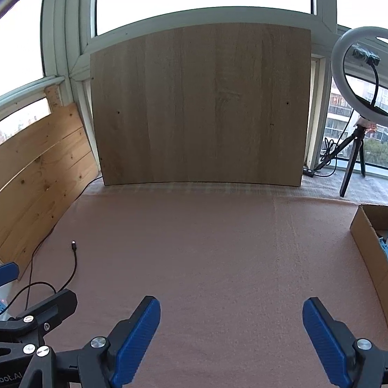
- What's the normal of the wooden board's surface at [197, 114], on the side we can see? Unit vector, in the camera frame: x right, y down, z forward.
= [-0.23, 0.40, -0.89]
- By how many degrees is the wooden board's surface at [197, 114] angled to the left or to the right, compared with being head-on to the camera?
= To the left by 13 deg
